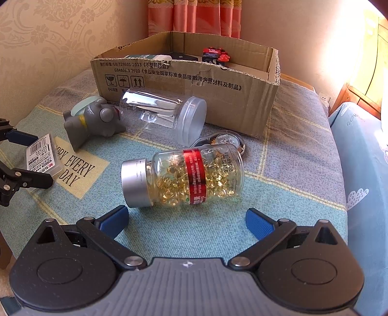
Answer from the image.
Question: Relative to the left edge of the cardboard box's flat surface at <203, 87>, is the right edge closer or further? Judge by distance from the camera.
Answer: Closer.

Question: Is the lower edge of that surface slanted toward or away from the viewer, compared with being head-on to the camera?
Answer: Away from the viewer.

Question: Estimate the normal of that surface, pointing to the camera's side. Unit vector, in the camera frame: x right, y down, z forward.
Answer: (-0.36, 0.68, -0.63)

